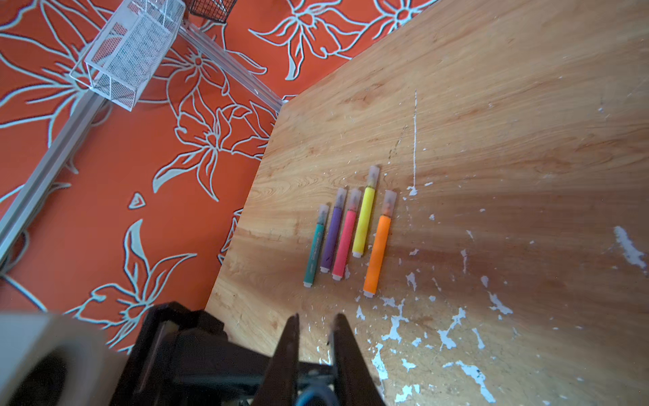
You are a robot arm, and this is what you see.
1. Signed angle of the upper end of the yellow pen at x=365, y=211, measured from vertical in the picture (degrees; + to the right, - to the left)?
12
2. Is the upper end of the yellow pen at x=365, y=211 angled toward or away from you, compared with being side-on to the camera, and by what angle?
away by 18°
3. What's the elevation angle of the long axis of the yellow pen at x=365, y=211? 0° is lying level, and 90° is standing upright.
0°
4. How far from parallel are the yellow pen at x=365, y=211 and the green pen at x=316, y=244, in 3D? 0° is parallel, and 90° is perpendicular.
6°
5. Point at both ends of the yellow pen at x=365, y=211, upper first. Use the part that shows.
x=375, y=165 and x=356, y=257
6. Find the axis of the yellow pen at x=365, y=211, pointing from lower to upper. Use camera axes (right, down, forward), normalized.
x=0.27, y=-0.92, z=0.29
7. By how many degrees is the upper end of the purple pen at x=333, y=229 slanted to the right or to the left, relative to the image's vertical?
right by 13°
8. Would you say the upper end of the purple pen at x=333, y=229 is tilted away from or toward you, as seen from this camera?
away
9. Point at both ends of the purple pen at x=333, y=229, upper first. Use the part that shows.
x=343, y=188 and x=324, y=272
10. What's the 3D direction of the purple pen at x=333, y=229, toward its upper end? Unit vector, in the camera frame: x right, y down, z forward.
x=0.24, y=-0.92, z=0.32
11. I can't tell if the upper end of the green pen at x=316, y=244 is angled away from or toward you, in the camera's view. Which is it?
away
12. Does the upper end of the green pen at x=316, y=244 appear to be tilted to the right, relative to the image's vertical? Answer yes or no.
yes
